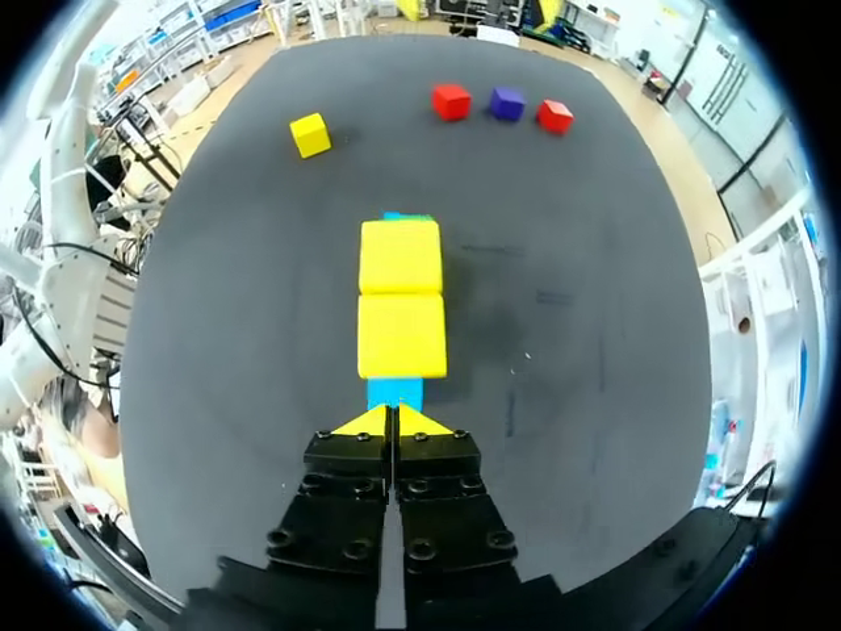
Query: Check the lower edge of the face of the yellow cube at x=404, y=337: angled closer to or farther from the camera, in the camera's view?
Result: Closer.
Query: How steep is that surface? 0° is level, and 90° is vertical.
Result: 0°.
